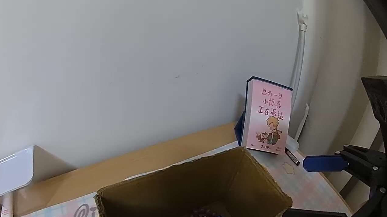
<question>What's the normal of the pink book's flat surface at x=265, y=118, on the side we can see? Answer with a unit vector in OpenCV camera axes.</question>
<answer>[0.05, -0.02, -1.00]</answer>
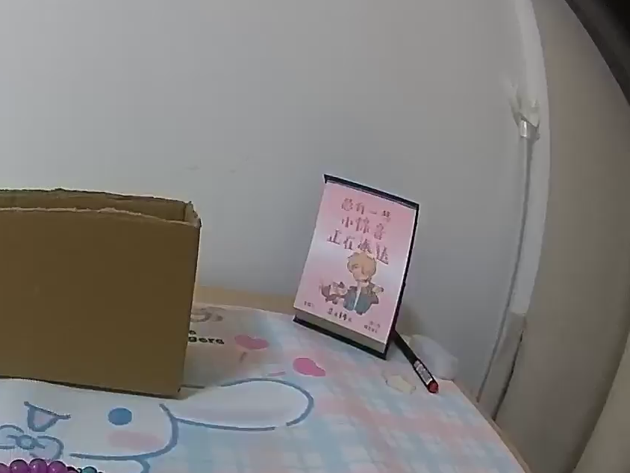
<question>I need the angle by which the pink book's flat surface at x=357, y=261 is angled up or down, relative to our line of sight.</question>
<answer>up by 20°</answer>
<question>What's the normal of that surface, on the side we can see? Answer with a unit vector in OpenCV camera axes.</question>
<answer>[-0.13, -0.39, -0.91]</answer>
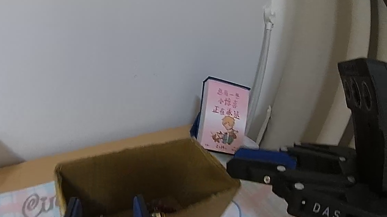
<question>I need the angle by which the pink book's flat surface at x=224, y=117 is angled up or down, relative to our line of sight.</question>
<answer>up by 1°</answer>
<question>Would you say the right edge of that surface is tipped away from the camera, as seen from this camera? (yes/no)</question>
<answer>yes</answer>
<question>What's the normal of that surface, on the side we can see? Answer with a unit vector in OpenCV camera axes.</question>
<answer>[0.25, -0.06, -0.97]</answer>
